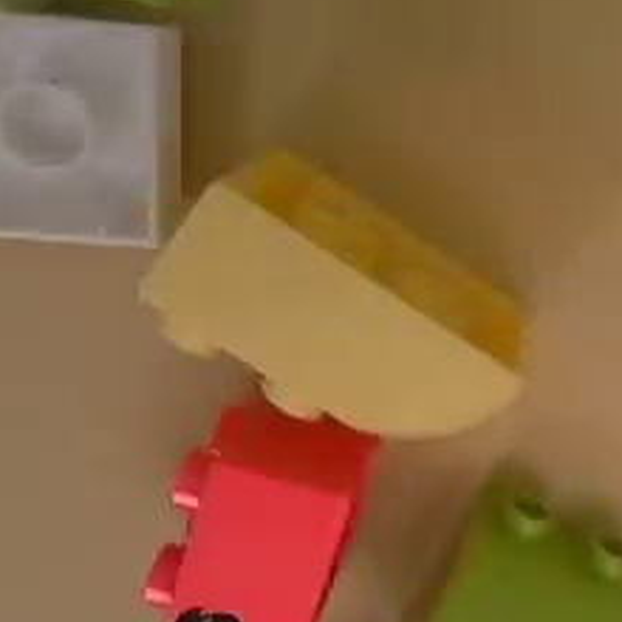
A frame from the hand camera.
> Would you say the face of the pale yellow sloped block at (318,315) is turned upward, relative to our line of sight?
no
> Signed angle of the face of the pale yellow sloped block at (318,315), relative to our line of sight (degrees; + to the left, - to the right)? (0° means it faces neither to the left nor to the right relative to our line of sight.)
15
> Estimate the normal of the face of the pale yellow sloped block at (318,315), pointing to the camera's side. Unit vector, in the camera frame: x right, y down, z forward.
[-0.26, 0.25, -0.93]
